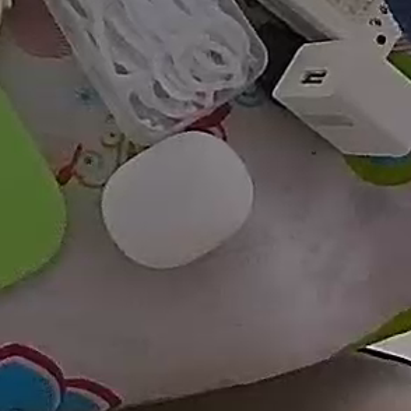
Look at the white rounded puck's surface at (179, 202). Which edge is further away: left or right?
right
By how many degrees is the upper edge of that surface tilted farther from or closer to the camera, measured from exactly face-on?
farther by 1 degree
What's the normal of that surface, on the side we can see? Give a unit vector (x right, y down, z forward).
x=0.25, y=-0.01, z=-0.97
